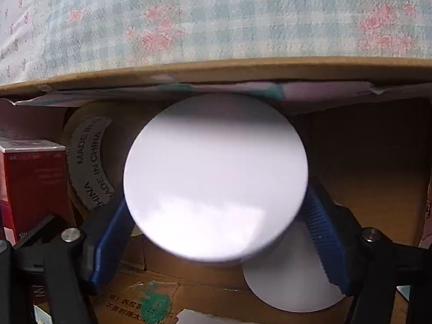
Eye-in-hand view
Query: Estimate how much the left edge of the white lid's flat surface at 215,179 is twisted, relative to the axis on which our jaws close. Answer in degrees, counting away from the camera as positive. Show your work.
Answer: Normal (right, down, forward): (-0.02, -0.35, -0.94)
Line between the fingertips: (1.00, 0.00, 0.00)
Result: 1
